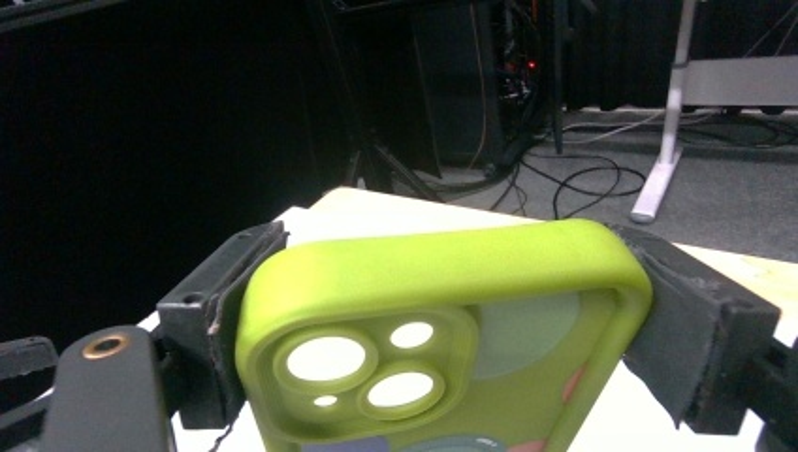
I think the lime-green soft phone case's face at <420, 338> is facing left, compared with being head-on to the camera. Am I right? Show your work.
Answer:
Normal (right, down, forward): [0.16, 0.56, -0.82]
Result: nope
